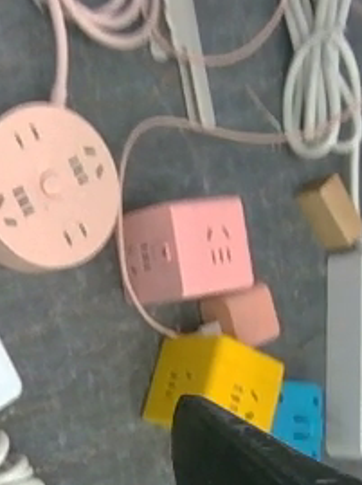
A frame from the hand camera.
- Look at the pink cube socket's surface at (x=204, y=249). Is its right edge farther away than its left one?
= yes
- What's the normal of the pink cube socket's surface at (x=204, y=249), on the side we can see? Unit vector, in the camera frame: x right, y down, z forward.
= x=0.66, y=-0.12, z=-0.75
